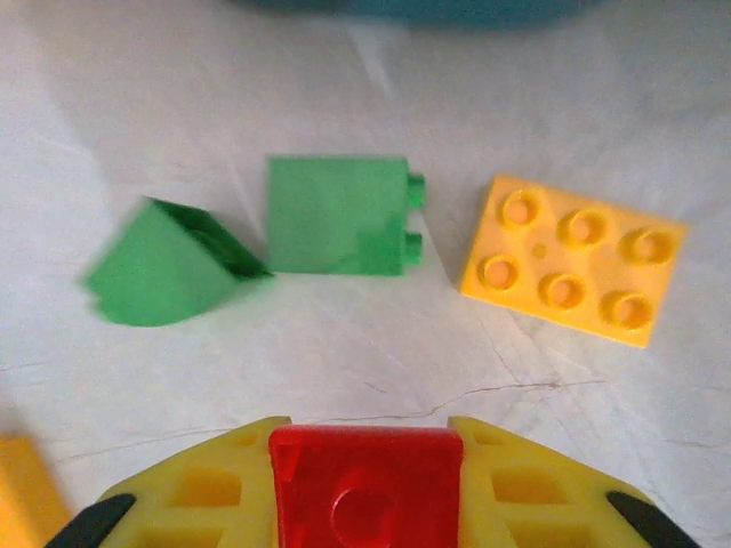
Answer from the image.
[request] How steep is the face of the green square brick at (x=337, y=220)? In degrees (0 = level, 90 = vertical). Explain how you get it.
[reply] Normal (right, down, forward): [-0.08, 0.05, -1.00]
Up: [-0.09, 0.04, -0.99]
Result: 1°
